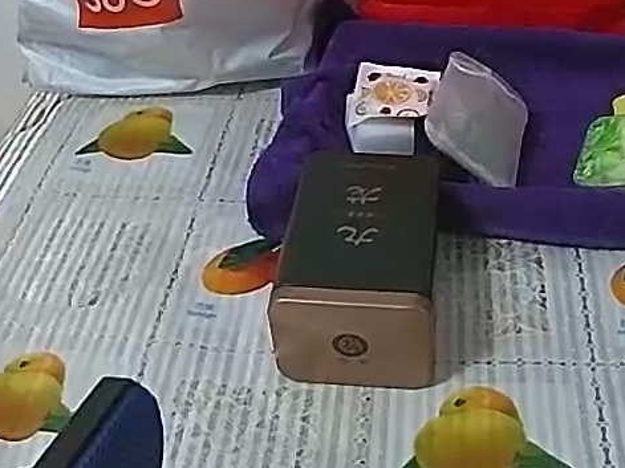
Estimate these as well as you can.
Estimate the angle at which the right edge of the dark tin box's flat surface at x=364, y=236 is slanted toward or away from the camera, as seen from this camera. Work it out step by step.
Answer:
Normal (right, down, forward): x=-0.08, y=-0.73, z=-0.67
Result: Toward by 3°.
